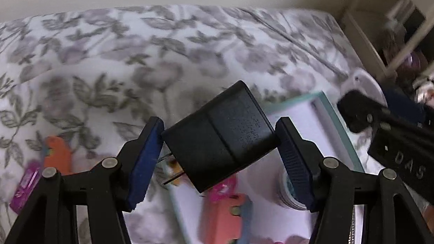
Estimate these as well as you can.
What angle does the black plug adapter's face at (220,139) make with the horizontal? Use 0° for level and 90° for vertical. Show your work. Normal (right, down, forward): (0.10, 0.03, -0.99)
Up: (0.16, -0.39, -0.91)
Result: 25 deg
